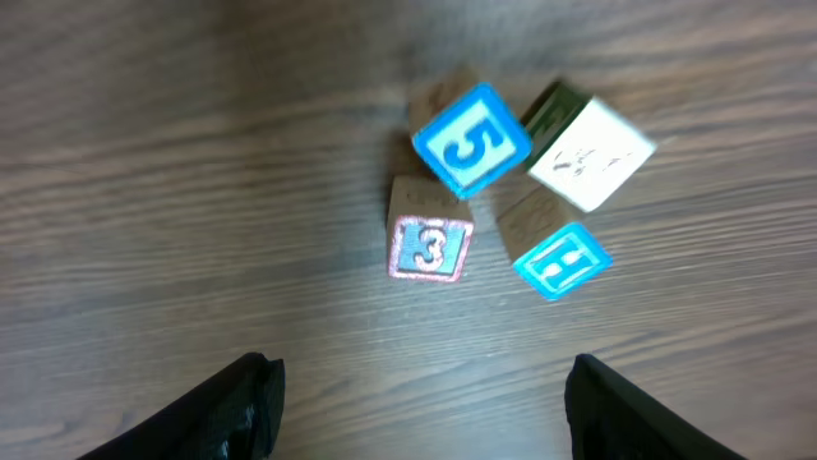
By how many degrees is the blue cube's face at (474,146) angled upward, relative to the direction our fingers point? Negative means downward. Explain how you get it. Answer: Normal (right, down, forward): (0.03, 0.55, -0.83)
Fingers: (0.01, -0.44, 0.90)
Result: -7
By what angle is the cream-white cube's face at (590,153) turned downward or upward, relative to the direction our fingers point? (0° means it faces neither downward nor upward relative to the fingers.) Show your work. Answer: Normal (right, down, forward): (0.02, 0.54, -0.84)
Fingers: (0.01, -0.44, 0.90)
Result: 6° down
